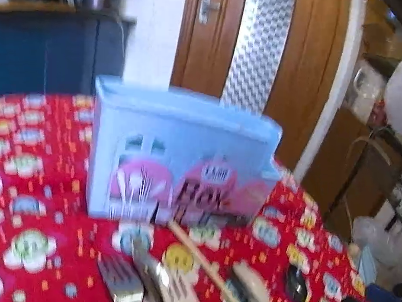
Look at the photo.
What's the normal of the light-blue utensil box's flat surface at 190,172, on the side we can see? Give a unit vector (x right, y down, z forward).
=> (0.35, 0.49, -0.80)
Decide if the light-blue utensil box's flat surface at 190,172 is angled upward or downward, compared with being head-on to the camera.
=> Downward.
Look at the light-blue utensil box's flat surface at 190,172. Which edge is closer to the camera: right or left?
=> The left edge.
